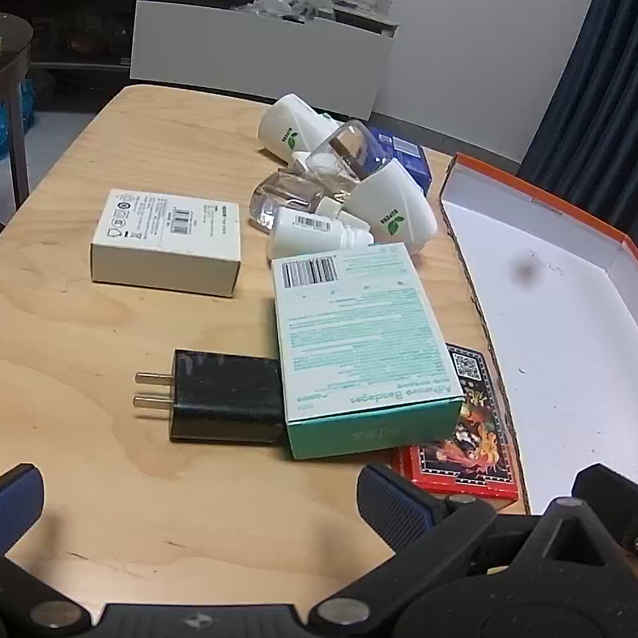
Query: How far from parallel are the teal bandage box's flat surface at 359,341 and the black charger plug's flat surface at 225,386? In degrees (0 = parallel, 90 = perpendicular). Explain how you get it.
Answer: Normal (right, down, forward): x=-0.07, y=-0.69, z=-0.72
Other normal: x=0.30, y=-0.68, z=-0.67
Result: 22 deg
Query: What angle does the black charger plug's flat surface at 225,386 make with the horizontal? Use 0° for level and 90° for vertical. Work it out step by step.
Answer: Normal (right, down, forward): x=0.30, y=-0.68, z=-0.67
Up: x=0.30, y=-0.70, z=-0.65
Result: 1 deg
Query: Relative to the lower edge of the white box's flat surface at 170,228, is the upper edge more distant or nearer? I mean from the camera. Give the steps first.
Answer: Normal (right, down, forward): x=0.32, y=-0.70, z=-0.64
Result: more distant
